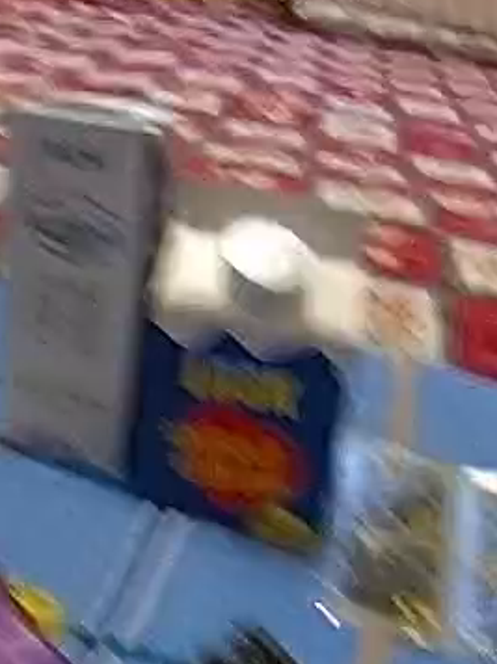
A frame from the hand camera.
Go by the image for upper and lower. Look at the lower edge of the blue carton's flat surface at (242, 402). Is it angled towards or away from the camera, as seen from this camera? Away
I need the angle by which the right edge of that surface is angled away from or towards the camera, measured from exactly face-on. 6° towards
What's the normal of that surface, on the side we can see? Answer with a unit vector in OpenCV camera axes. (-0.09, 0.29, -0.95)
